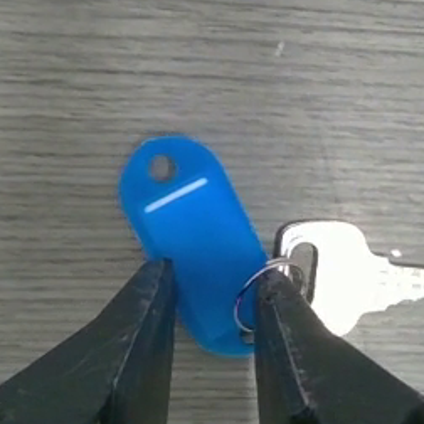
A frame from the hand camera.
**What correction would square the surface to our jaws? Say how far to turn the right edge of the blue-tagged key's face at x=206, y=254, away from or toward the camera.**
Turn it 5 degrees toward the camera.

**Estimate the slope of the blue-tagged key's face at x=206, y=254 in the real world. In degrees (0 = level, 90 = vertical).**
5 degrees.

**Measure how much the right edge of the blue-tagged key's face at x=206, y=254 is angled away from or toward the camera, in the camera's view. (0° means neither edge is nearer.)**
4 degrees away.

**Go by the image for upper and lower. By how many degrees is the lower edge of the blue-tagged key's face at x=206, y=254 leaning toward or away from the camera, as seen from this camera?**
13 degrees away.

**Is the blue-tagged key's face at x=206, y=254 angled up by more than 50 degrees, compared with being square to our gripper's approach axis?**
No.

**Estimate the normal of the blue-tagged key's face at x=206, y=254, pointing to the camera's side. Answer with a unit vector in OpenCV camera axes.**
x=0.07, y=0.16, z=-0.98

